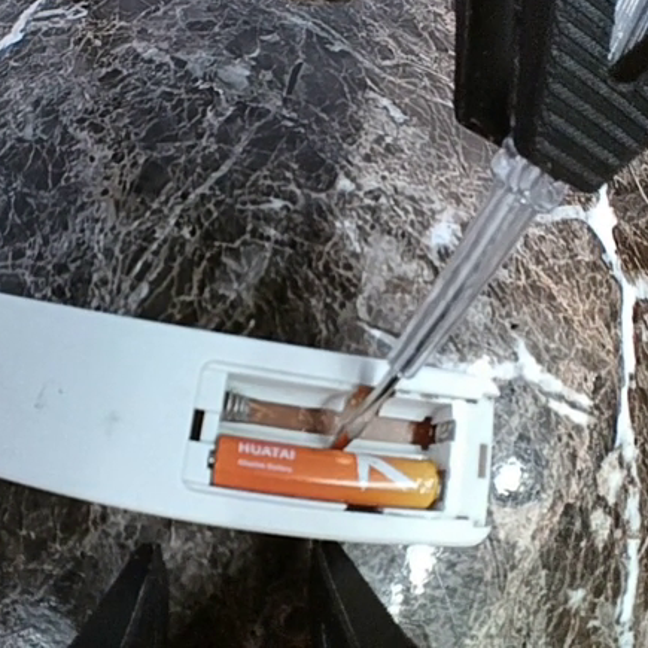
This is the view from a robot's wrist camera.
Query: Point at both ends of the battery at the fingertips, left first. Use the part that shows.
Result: (214, 459) and (440, 488)
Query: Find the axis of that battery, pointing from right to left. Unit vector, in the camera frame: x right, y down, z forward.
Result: x=-0.97, y=-0.17, z=-0.18
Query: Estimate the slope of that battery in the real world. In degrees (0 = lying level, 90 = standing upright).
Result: 1°.
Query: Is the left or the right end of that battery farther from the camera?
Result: Right.
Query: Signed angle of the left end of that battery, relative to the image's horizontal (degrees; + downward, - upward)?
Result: -7
